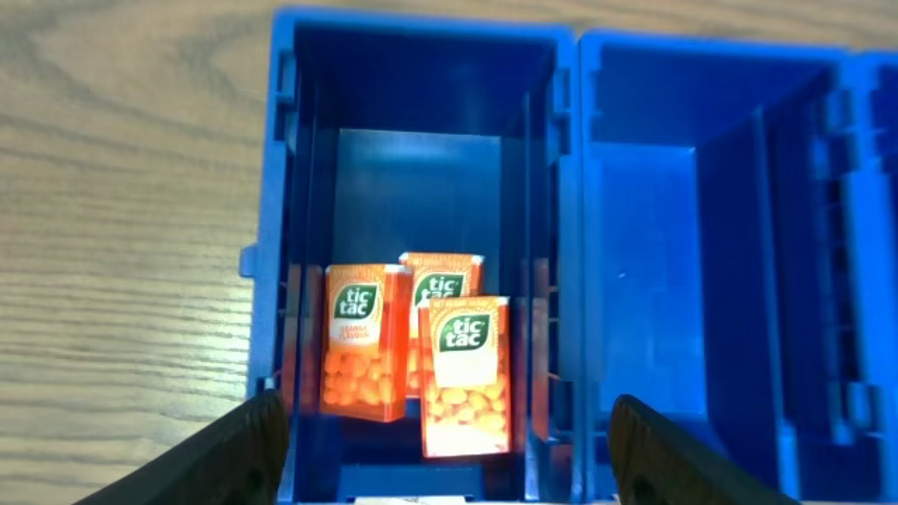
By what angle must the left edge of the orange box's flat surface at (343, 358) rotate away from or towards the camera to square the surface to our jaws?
turn it 7 deg towards the camera
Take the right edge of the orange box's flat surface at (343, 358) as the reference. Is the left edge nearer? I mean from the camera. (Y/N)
N
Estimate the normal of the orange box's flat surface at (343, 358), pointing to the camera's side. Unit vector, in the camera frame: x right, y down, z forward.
(-0.17, -0.06, -0.98)
